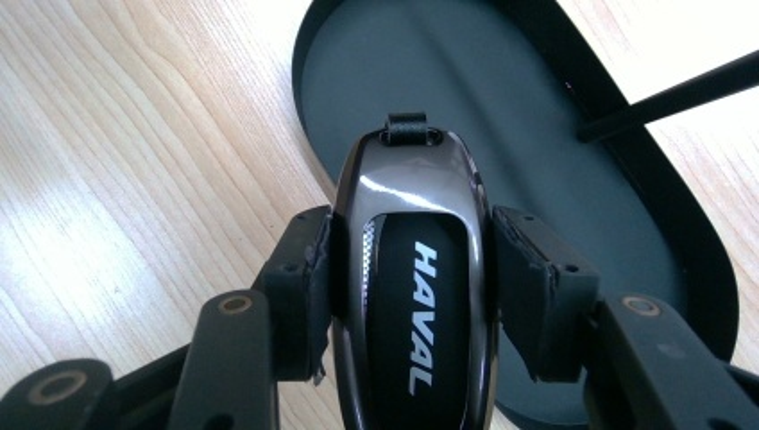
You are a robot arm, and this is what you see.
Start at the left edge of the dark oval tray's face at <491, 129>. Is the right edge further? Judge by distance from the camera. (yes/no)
Yes
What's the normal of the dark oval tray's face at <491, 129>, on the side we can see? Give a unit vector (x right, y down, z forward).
x=0.08, y=-0.05, z=-1.00
